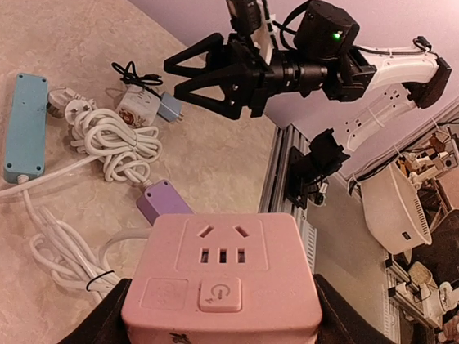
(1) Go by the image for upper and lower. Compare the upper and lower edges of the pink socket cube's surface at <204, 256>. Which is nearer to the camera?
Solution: the lower edge
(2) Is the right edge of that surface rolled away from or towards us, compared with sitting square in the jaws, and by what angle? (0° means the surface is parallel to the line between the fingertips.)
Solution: 0°
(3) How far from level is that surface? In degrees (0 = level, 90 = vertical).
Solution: 43°
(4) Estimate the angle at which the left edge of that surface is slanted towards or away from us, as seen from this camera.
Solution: away from us by 3°
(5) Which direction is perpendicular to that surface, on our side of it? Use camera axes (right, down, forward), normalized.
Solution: [0.00, -0.88, -0.48]
